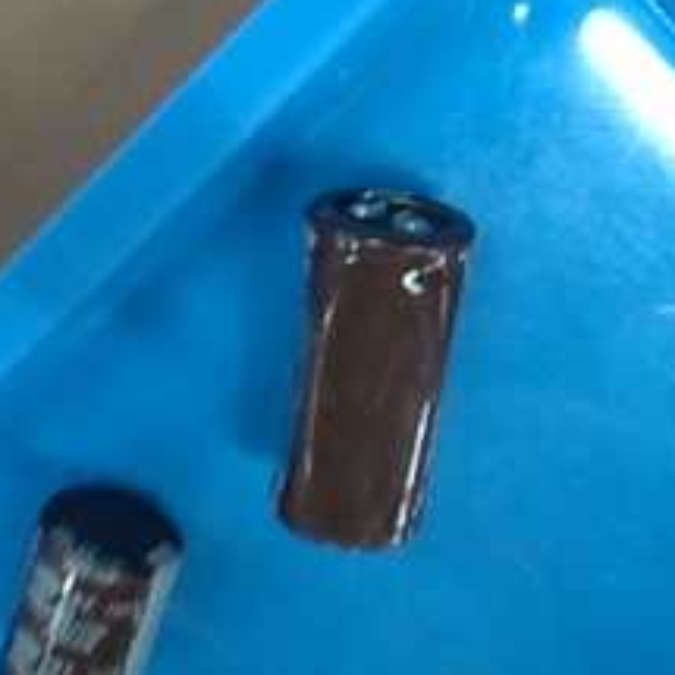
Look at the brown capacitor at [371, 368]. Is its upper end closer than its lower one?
yes

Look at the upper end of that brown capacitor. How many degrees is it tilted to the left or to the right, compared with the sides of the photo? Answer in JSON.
{"direction": "right", "degrees": 7}

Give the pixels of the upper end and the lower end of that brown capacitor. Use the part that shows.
[393, 190] and [348, 548]

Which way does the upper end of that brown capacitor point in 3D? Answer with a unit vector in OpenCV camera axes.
x=0.10, y=-0.91, z=-0.40

